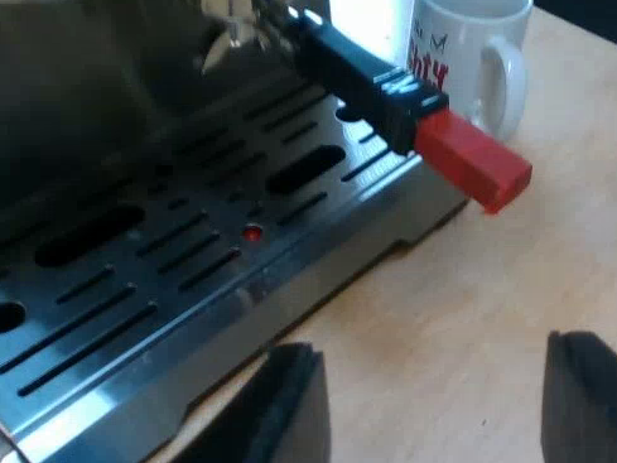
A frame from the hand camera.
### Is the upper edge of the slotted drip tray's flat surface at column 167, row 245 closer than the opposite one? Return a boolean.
False

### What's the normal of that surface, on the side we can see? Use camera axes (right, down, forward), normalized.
x=0.02, y=-0.71, z=-0.71

